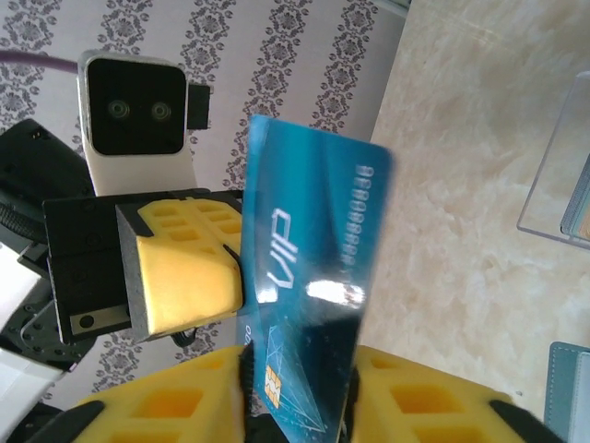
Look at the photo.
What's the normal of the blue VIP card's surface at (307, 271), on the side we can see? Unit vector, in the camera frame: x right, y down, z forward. [-0.81, 0.11, -0.58]
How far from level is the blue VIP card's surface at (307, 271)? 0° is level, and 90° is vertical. 29 deg
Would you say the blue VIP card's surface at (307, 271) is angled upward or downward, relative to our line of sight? down
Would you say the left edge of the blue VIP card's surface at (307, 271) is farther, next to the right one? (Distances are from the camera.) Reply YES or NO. YES
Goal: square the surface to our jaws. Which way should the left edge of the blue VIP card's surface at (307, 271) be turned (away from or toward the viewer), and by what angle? turn it 54 deg toward the viewer
